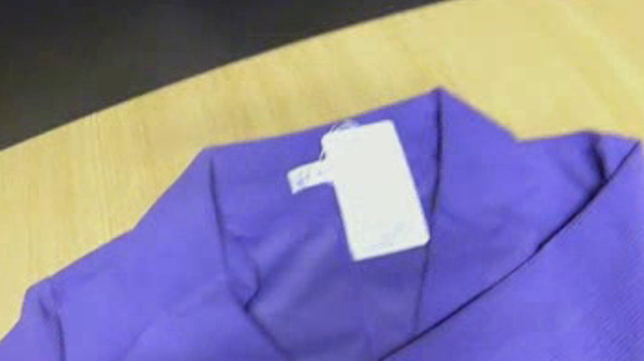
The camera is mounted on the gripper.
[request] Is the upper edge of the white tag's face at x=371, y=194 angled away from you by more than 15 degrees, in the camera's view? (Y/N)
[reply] Y
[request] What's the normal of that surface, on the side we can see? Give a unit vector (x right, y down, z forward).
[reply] [-0.14, -0.48, -0.87]
